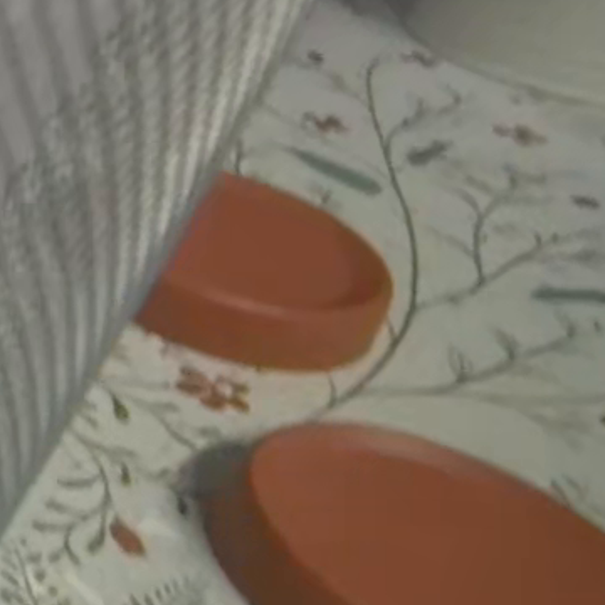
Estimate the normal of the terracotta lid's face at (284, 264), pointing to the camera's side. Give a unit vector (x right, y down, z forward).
[0.45, -0.71, -0.54]
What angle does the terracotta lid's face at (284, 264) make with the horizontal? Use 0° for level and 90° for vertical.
6 degrees
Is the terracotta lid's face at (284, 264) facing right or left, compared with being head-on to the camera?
right
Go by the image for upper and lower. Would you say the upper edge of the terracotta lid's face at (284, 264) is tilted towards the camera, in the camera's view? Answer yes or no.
no
